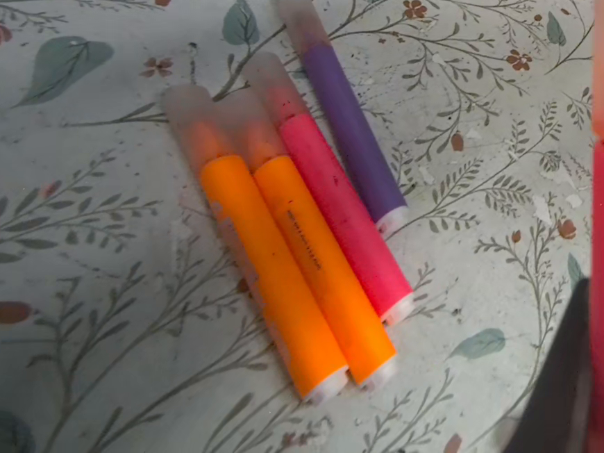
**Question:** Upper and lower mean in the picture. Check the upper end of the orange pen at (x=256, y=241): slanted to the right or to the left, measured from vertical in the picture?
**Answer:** Left.

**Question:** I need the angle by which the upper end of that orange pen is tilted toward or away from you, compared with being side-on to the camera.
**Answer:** 19° away.

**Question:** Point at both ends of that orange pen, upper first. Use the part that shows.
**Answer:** (x=178, y=85) and (x=333, y=396)

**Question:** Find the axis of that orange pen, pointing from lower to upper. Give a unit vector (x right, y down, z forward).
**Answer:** [-0.47, -0.84, 0.29]

